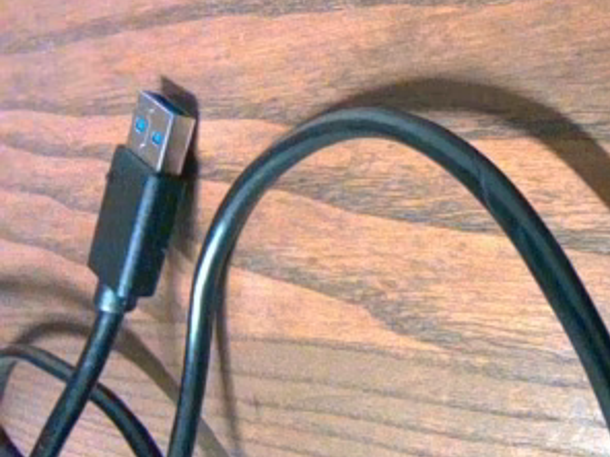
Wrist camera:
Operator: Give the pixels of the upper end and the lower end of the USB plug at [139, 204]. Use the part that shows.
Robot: [166, 98] and [113, 311]
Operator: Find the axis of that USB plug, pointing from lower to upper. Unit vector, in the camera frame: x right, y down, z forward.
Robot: x=0.29, y=-0.83, z=-0.47
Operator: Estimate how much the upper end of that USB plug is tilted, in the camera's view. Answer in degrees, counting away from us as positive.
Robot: -30
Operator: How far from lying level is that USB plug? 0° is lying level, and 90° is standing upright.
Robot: 7 degrees
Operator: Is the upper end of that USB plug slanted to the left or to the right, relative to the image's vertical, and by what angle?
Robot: 14 degrees right
